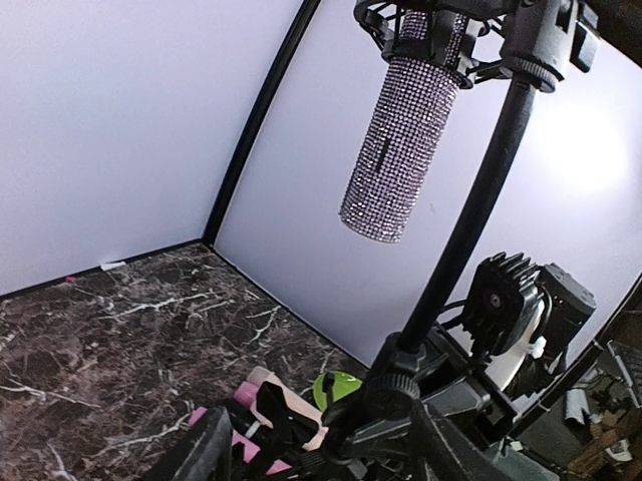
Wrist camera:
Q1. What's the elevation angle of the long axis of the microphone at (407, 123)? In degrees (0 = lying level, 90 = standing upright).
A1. 80 degrees.

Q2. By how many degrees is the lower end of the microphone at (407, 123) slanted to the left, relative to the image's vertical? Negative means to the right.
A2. 19

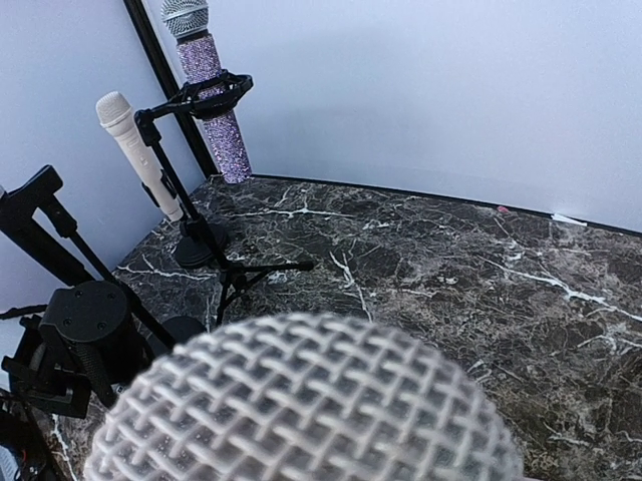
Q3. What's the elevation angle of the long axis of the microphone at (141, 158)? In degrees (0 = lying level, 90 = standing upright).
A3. 80 degrees.

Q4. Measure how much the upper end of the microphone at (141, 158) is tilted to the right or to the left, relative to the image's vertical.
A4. 31 degrees left.

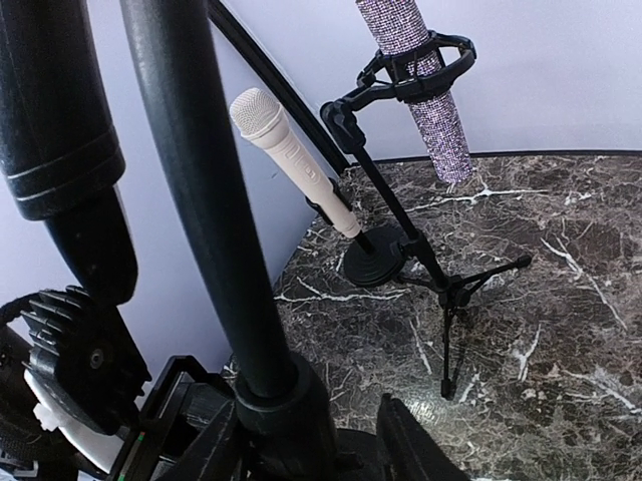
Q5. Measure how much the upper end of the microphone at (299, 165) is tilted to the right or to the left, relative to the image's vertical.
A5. 39 degrees left.

